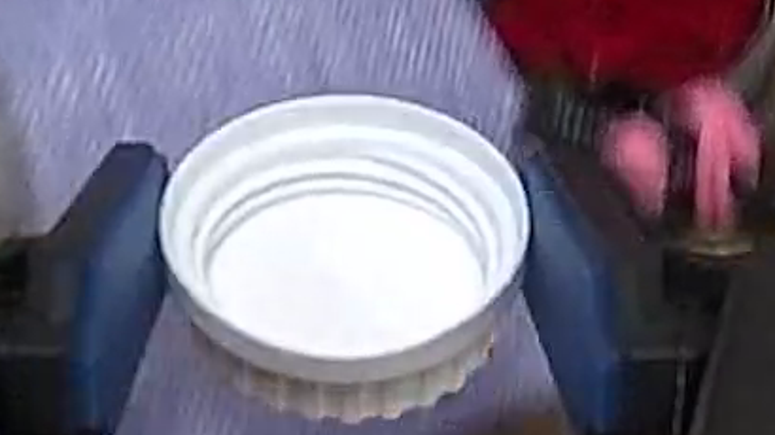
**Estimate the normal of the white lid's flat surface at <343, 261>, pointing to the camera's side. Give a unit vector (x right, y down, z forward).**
x=0.03, y=-0.44, z=-0.90

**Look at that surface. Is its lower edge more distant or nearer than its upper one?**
nearer

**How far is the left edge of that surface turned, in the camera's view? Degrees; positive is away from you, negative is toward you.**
0

